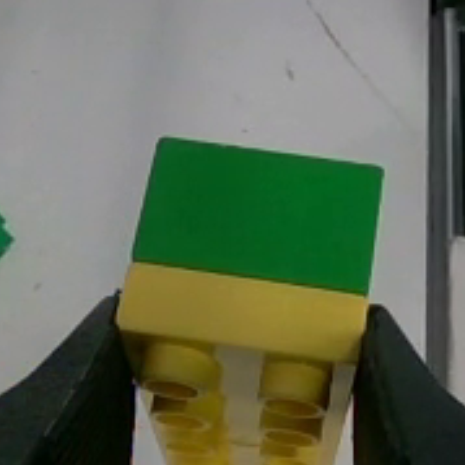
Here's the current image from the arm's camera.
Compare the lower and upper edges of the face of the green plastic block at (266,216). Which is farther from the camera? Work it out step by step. Normal (right, down, forward): [-0.03, -0.45, -0.89]
Result: upper
